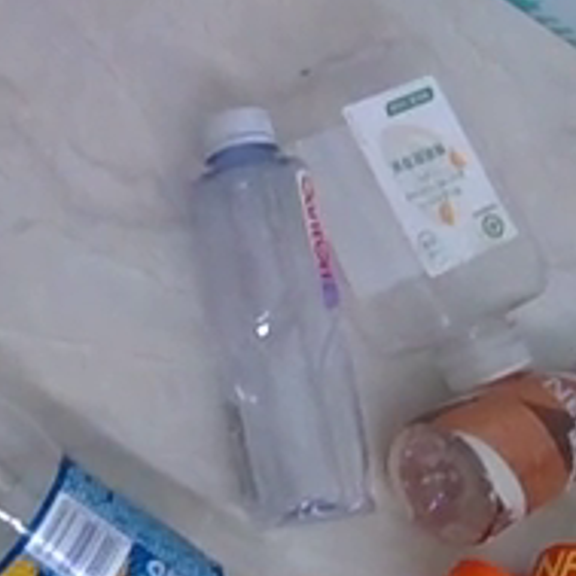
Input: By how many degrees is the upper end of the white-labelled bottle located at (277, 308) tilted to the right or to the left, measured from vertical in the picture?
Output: Left by 10°.
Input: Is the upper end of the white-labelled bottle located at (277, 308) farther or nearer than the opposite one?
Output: Farther.
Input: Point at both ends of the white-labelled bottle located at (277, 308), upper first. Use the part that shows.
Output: (241, 108) and (315, 519)
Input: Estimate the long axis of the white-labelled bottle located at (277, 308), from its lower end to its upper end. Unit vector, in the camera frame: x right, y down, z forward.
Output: (-0.17, -0.97, 0.15)
